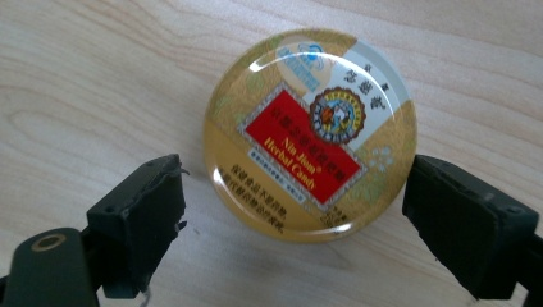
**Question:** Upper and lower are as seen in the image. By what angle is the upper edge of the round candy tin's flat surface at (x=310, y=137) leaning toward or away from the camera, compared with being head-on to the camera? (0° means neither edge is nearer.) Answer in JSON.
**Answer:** {"direction": "toward", "degrees": 5}

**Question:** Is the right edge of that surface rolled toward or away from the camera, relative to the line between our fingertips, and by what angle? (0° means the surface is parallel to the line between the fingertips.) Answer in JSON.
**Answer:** {"direction": "none", "degrees": 0}

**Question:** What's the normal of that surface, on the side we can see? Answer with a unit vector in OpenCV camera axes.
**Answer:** x=0.00, y=0.15, z=-0.99

